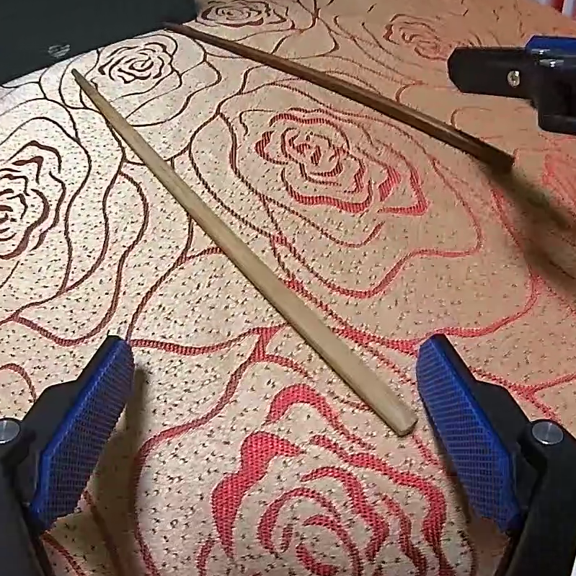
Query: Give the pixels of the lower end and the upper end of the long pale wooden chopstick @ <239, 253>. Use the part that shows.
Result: <413, 428> and <71, 72>
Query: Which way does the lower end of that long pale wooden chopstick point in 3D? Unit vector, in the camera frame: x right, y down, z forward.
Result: [0.63, 0.64, -0.44]
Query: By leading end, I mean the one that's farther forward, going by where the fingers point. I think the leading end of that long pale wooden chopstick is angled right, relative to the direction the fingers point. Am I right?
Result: No
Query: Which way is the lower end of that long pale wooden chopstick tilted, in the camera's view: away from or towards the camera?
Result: Towards
